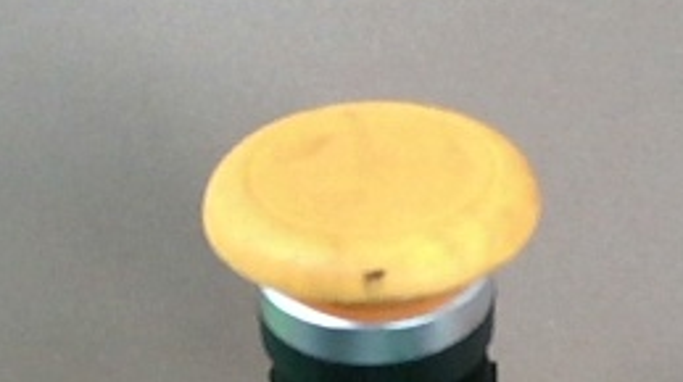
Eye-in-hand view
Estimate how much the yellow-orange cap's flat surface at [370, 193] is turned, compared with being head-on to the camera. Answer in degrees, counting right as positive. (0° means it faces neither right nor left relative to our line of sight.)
-6
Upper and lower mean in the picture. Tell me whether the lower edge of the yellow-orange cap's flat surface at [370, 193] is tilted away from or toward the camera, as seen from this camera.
toward the camera
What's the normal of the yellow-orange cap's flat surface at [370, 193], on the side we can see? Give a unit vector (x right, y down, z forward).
(-0.07, -0.83, -0.55)
